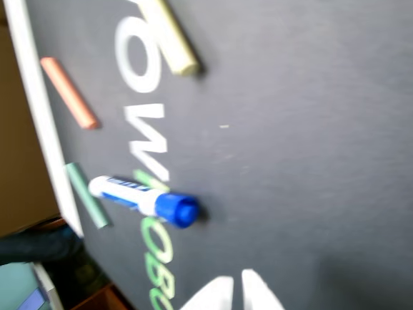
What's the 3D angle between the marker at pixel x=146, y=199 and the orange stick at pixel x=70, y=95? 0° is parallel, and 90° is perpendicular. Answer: 48 degrees
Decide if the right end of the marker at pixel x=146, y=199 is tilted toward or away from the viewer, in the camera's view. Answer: Toward
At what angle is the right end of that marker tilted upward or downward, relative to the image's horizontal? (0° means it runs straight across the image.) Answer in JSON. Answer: {"direction": "down", "degrees": 18}
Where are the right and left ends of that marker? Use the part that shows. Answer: x=197, y=216 and x=90, y=181
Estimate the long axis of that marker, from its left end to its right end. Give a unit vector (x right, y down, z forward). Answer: [0.69, 0.05, -0.72]
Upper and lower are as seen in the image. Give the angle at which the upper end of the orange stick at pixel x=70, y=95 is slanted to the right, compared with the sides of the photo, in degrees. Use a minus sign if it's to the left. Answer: -34
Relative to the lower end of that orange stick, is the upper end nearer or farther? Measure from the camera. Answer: Farther
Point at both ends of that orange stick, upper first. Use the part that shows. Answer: x=45, y=57 and x=92, y=128
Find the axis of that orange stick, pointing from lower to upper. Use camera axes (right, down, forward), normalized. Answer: [-0.59, -0.74, 0.31]
